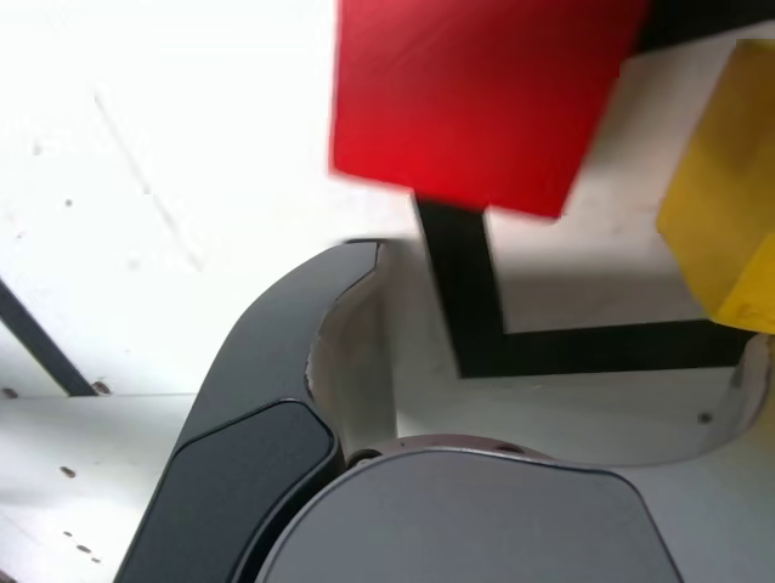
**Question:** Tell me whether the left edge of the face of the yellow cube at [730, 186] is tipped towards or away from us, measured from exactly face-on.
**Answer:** Away

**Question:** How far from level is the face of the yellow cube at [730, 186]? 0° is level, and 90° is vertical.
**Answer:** 85 deg

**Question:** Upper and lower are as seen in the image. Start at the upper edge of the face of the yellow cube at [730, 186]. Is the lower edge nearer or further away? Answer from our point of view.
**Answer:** Nearer

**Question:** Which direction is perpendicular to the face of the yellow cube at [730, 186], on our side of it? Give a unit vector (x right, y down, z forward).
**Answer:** x=-0.99, y=-0.16, z=0.05

